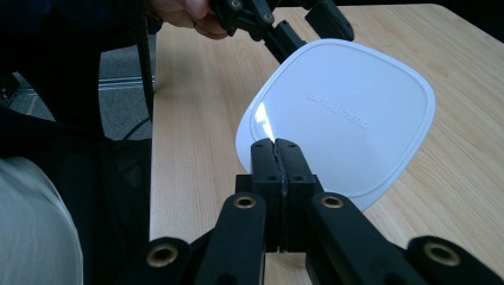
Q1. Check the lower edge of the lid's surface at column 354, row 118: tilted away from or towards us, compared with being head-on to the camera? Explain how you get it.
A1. Normal (right, down, forward): [-0.10, -0.29, -0.95]
Result: towards us

